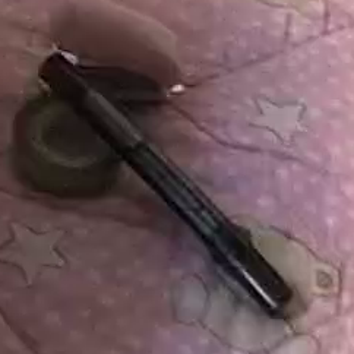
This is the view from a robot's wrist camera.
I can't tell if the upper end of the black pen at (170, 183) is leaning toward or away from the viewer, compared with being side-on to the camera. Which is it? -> Away from the viewer
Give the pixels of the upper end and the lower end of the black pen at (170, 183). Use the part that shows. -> (44, 59) and (288, 312)
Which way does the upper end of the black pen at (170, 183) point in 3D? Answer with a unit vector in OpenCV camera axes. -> [-0.69, -0.68, 0.25]
